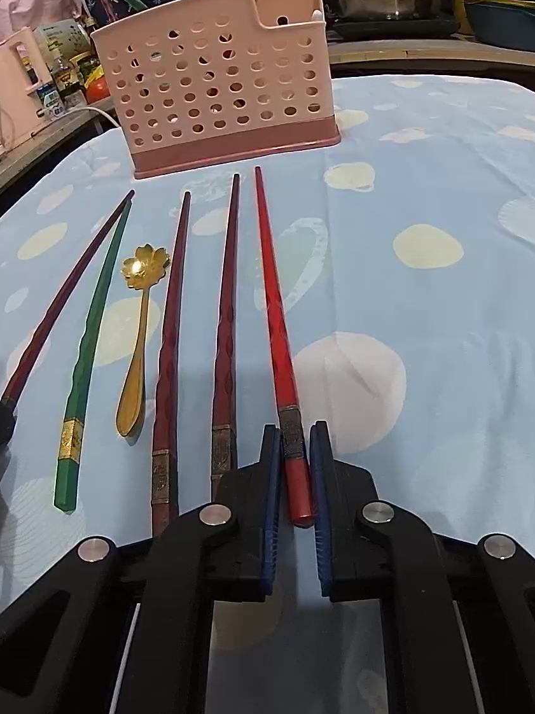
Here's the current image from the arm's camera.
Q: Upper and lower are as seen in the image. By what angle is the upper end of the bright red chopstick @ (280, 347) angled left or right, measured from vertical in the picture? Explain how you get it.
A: Ends: upper (257, 166); lower (305, 528)
Result: 8° left.
